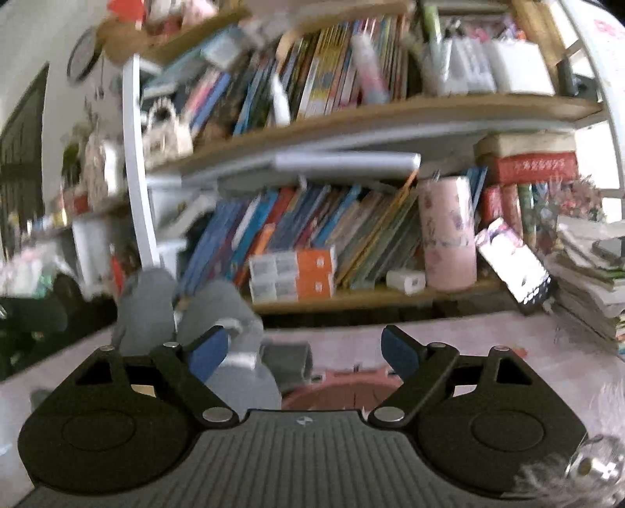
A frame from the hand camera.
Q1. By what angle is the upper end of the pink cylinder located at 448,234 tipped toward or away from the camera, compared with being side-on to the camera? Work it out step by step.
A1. Ends: upper 442,177; lower 449,291
Axis, lower to upper (right, down, forward): x=-0.12, y=-0.98, z=-0.14
Result: Toward by 7°

